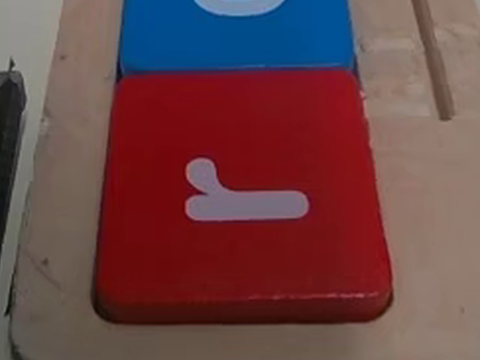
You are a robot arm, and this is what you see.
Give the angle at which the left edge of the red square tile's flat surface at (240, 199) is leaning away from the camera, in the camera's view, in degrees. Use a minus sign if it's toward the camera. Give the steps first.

Normal (right, down, forward): [-0.03, -0.50, -0.87]
Result: 2

